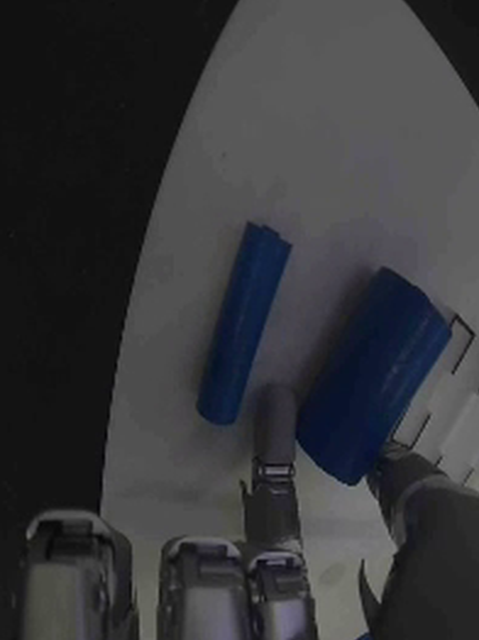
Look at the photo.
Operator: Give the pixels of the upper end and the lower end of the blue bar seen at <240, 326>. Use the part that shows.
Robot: <271, 229> and <214, 423>
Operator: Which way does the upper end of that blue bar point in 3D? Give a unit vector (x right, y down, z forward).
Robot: (0.33, -0.93, -0.18)
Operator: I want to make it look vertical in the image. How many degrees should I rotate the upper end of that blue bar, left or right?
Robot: turn it left by 16°
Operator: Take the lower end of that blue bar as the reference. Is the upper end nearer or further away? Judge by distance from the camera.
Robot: nearer
